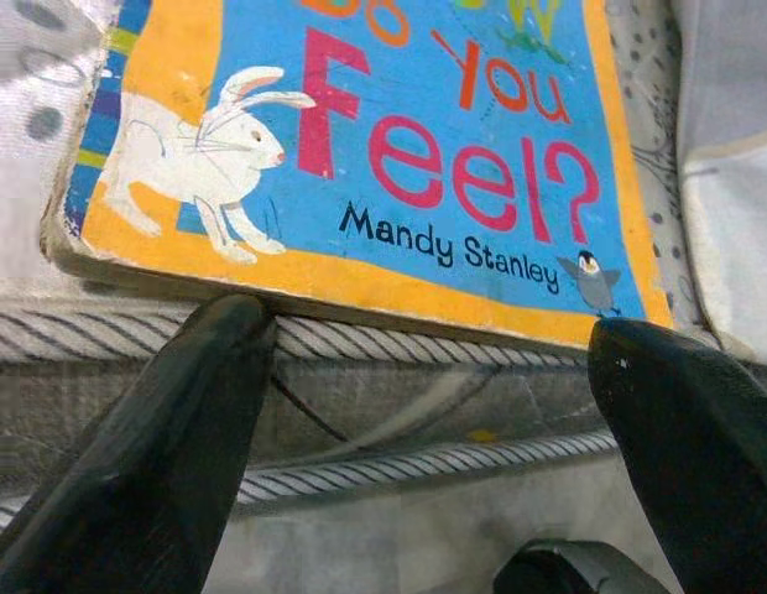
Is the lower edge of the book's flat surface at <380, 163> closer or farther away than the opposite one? Closer
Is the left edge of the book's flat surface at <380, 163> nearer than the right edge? Yes
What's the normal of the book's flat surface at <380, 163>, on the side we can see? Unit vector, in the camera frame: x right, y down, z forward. x=0.48, y=-0.30, z=-0.82
